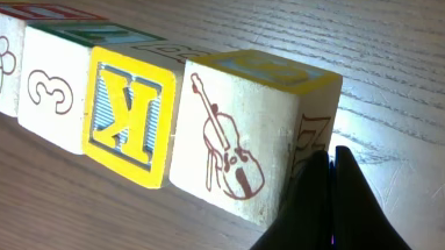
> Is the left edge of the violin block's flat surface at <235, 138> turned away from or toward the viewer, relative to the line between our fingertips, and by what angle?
18 degrees away from the viewer
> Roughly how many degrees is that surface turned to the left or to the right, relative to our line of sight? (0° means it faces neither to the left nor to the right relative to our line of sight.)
32 degrees to the left
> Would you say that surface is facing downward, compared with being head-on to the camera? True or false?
true
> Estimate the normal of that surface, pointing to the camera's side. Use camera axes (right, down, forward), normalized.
[-0.54, 0.23, -0.81]
